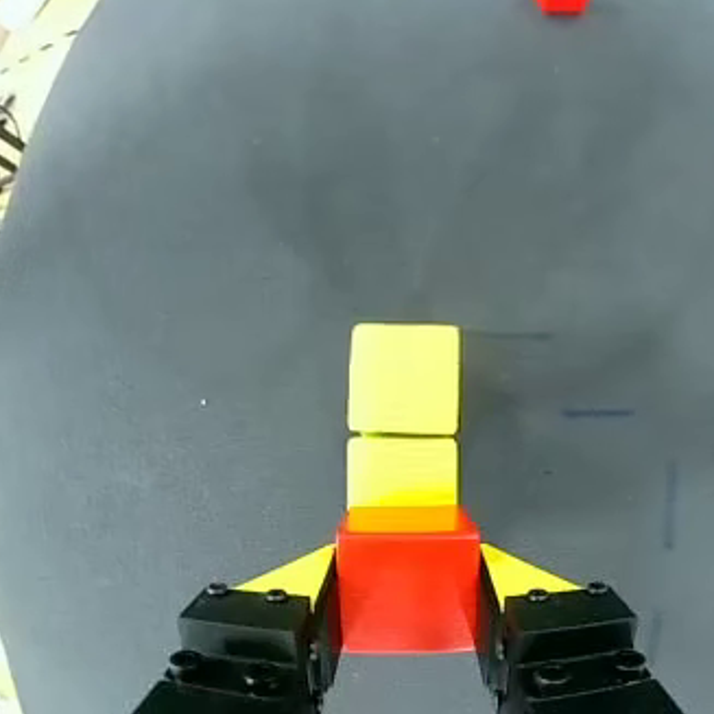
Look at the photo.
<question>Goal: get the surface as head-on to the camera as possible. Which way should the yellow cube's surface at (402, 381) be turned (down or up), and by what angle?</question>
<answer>turn it 4 degrees down</answer>
